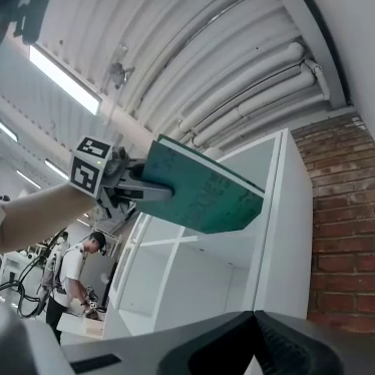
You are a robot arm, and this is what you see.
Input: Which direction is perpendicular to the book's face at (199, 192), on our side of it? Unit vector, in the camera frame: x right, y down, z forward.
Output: (-0.24, 0.53, -0.81)
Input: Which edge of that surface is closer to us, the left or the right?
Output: right
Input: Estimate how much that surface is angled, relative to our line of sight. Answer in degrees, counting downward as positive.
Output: 34
